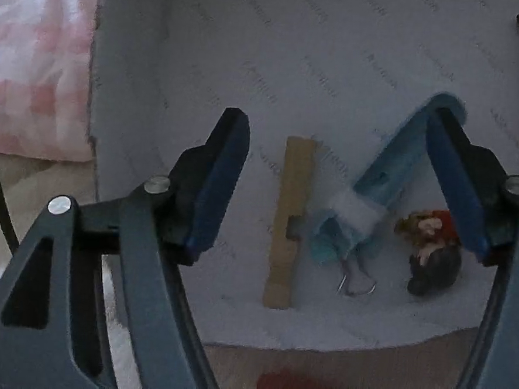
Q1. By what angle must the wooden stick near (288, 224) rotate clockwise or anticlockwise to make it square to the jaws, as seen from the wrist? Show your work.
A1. Ends: upper (304, 137); lower (273, 308)
Axis, lower to upper (right, down, forward): (0.18, -0.96, -0.21)
Fingers: (0.17, -0.68, 0.71)
Result: turn it 12° anticlockwise

